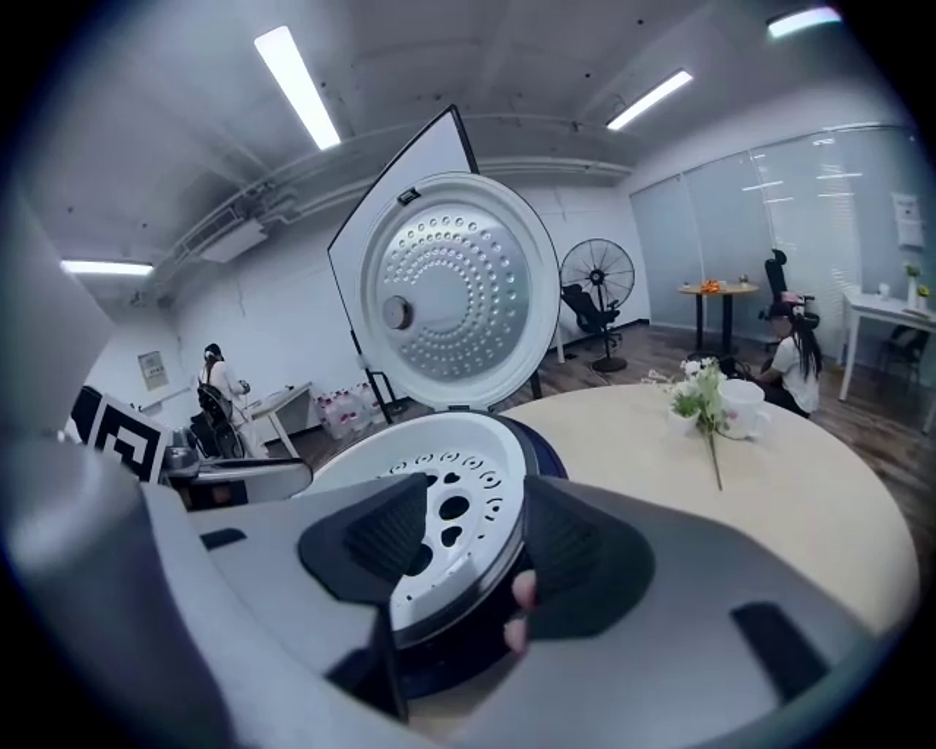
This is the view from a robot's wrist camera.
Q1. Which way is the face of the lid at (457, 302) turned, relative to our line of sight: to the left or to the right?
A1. Left

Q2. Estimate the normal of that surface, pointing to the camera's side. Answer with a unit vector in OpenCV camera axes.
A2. (-0.45, 0.33, -0.83)

